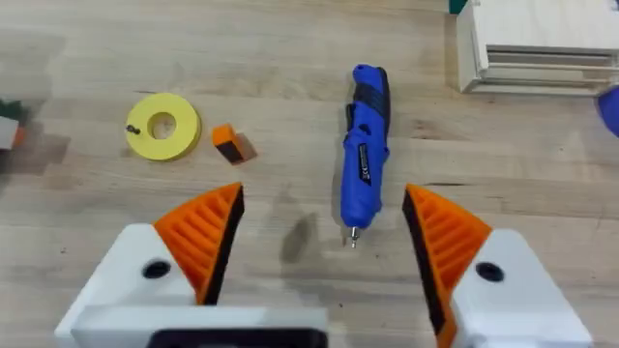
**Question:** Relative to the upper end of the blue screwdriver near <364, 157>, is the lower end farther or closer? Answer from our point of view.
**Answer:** Closer

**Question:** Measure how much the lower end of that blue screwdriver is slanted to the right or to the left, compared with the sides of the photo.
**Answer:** 7° to the left

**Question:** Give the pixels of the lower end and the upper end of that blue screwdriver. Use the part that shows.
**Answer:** <353, 247> and <375, 65>

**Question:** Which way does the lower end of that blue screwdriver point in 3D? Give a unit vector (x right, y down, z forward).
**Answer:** (-0.16, 0.96, -0.23)

